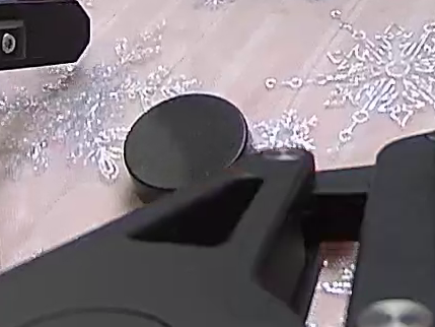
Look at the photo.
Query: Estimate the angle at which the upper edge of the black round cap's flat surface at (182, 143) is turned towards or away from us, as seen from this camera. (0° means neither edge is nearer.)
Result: 47° away
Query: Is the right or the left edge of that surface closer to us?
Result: right
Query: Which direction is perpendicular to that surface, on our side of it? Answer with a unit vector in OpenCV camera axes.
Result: [-0.25, -0.68, -0.69]
